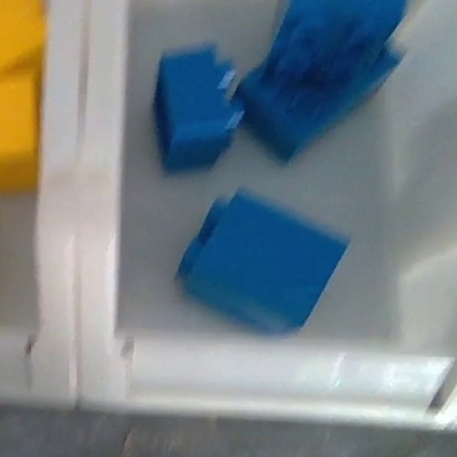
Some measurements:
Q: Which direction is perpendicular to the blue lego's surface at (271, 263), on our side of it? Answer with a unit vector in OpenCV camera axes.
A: (0.16, -0.29, -0.94)
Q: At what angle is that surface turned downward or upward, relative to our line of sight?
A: Upward by 14 degrees
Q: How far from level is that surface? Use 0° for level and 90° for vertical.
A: 3 degrees
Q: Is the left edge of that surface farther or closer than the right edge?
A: Closer
